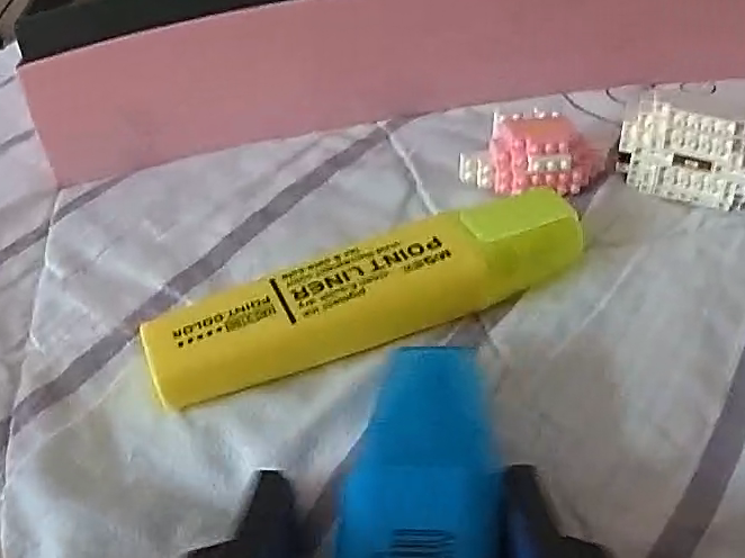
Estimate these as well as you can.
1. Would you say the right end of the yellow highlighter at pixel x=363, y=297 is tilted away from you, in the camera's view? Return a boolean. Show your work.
Ends: right x=580, y=217; left x=147, y=378
Axis, left to right (right, down, forward): (0.91, -0.33, 0.23)
Result: True
